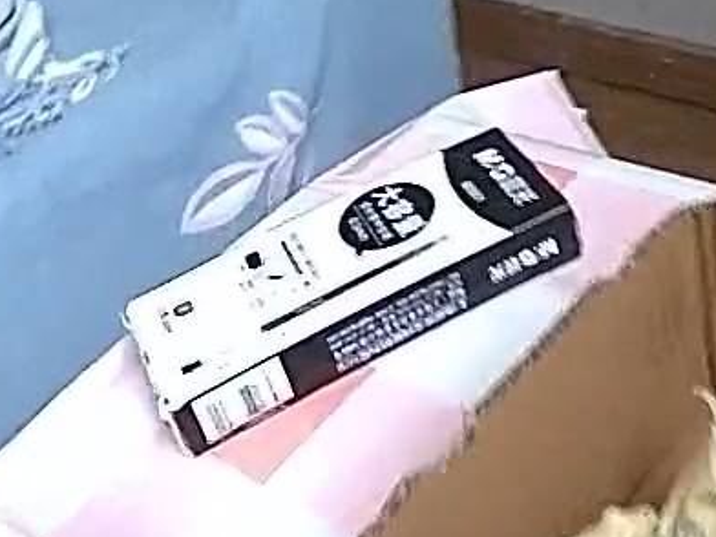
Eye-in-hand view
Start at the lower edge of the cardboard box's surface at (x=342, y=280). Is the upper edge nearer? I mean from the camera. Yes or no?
no
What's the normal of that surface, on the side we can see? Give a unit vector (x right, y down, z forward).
x=-0.26, y=-0.77, z=-0.58
